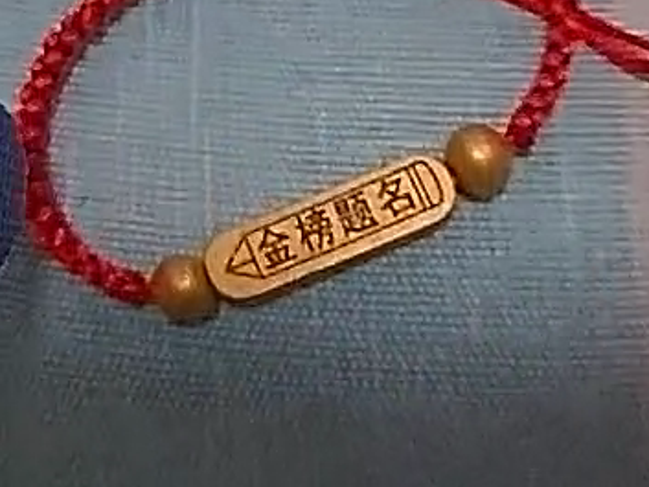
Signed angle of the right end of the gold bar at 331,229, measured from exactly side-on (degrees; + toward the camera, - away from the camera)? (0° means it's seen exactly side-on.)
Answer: 0
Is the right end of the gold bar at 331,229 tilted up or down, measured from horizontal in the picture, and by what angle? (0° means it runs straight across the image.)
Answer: 23 degrees up
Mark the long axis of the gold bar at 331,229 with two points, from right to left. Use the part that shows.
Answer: 451,178 and 210,278
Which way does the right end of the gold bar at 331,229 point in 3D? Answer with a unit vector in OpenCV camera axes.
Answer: [0.92, -0.40, -0.01]
